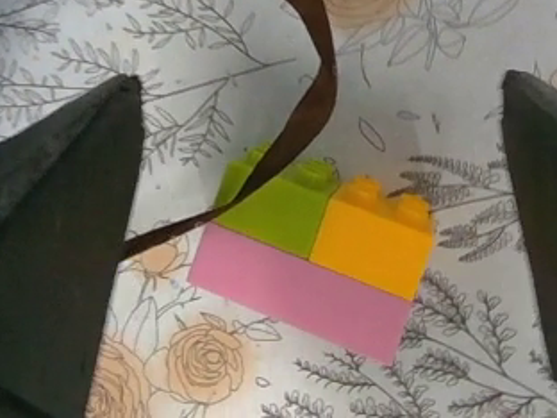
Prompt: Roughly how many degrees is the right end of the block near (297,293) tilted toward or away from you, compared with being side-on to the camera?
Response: Toward by 5 degrees

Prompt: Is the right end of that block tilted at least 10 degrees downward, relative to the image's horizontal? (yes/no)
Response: Yes

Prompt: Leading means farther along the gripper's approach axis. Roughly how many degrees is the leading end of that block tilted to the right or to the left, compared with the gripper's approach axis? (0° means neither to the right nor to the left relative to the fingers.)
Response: Left by 69 degrees

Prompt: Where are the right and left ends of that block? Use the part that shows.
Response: (402,337) and (195,250)

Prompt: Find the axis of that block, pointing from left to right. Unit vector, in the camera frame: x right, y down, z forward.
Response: [0.92, 0.37, -0.14]

